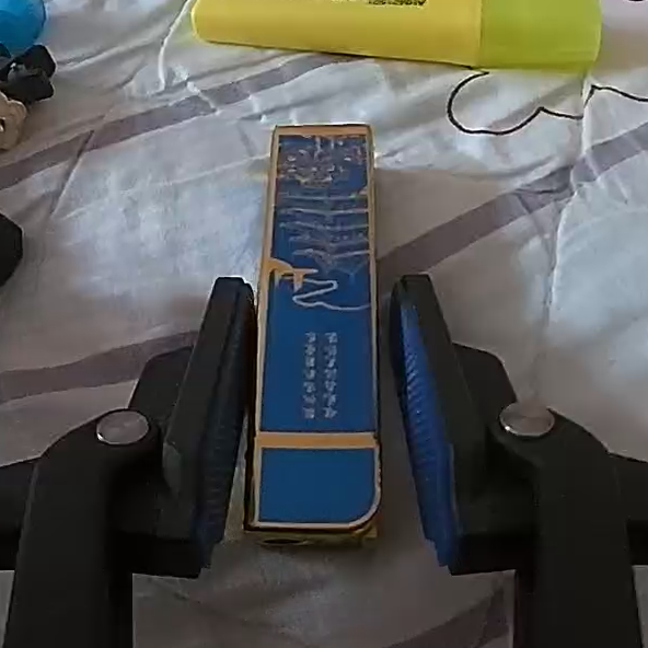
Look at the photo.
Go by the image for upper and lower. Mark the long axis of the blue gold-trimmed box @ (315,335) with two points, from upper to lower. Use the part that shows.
(324,125) and (305,542)

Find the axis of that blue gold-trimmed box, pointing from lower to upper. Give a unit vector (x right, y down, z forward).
x=0.03, y=-0.86, z=0.51

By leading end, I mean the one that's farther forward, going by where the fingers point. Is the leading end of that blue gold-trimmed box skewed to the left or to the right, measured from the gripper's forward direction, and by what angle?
3 deg right

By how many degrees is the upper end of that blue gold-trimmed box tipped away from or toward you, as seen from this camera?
33 deg away

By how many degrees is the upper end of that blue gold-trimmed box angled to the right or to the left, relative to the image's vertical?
3 deg right

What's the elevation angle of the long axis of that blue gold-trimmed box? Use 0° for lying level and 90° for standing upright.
5 deg

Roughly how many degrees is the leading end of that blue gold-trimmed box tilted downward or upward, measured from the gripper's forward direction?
28 deg up

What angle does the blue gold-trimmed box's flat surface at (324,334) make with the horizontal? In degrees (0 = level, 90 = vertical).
7 deg

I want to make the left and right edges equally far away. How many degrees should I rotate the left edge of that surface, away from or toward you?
0 deg

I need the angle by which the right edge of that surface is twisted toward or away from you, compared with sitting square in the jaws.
1 deg toward

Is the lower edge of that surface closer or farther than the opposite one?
closer

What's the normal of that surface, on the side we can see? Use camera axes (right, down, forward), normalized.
x=0.00, y=-0.51, z=-0.86

